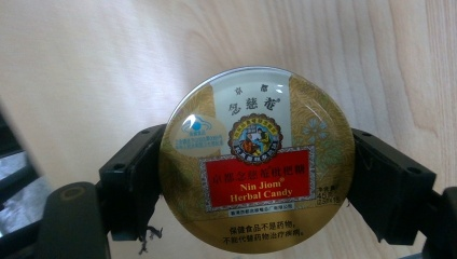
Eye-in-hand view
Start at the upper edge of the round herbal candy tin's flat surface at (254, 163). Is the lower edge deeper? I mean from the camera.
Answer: Yes
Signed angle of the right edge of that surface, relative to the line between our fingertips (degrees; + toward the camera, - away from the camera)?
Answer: -2
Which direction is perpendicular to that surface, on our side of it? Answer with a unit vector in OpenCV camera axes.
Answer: [0.03, 0.22, -0.98]
